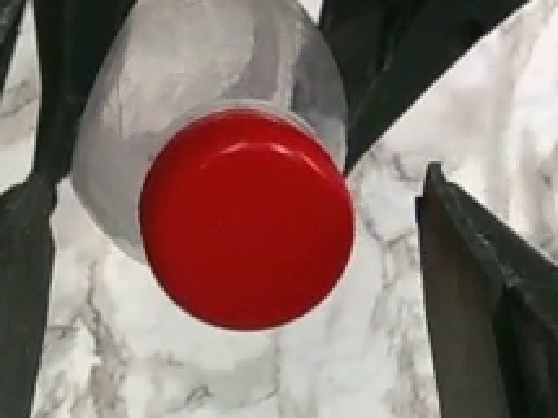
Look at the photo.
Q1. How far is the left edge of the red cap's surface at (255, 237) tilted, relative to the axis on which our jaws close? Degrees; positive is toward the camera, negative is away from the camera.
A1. 6

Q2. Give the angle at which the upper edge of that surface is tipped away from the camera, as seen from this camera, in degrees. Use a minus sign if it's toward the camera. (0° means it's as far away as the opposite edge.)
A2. -23

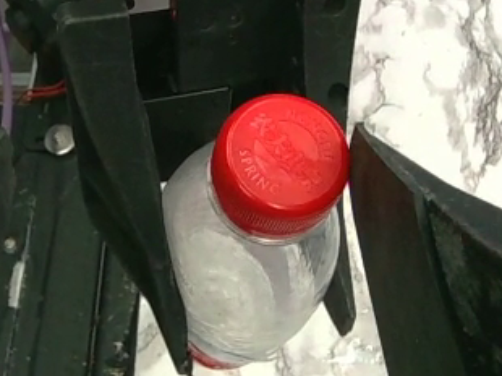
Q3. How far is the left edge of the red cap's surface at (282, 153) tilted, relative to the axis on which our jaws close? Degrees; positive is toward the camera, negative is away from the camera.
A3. 4

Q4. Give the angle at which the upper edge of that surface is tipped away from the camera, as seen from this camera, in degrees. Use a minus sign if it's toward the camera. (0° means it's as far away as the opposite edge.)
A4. 21

